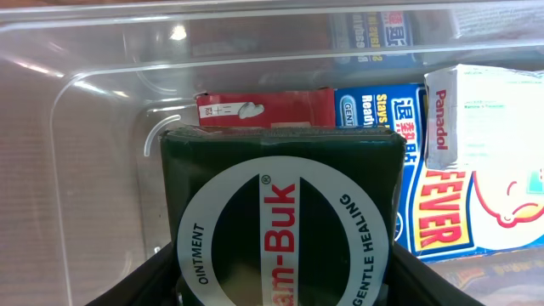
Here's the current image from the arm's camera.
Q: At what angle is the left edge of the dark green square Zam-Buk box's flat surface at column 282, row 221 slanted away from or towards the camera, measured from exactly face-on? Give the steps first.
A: Normal (right, down, forward): x=-0.05, y=0.19, z=-0.98
Result: 1° away from the camera
